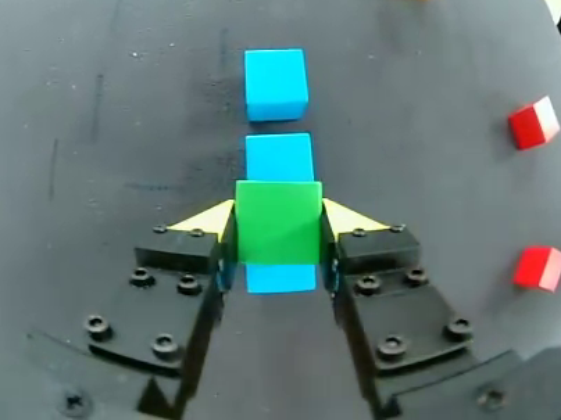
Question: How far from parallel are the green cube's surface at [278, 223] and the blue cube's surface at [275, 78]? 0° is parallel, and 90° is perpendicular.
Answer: 7°.

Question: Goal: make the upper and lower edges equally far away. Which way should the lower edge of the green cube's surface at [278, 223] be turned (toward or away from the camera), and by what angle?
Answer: Turn it toward the camera by 10°.

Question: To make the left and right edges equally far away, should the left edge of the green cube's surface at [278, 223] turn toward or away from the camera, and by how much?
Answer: Turn it toward the camera by 2°.

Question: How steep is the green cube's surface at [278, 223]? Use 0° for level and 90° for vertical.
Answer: 8°.

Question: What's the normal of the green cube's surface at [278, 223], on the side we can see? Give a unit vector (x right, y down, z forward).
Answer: x=-0.02, y=0.13, z=-0.99

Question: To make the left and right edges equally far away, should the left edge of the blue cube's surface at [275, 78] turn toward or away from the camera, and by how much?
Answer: Turn it away from the camera by 3°.

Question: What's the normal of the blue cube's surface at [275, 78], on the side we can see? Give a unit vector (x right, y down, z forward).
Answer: x=0.06, y=0.05, z=-1.00

